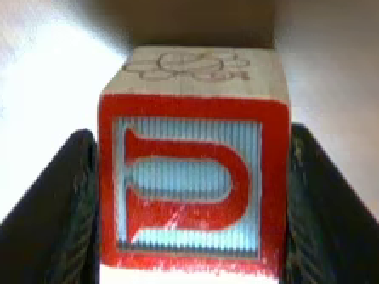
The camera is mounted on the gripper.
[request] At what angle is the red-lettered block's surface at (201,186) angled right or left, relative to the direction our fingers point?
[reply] Left by 3°
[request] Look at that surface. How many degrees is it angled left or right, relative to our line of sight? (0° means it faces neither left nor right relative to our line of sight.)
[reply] Left by 2°
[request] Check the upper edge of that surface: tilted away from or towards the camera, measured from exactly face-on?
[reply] Towards
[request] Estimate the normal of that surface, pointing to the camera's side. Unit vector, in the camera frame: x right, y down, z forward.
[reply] x=-0.05, y=0.32, z=-0.95
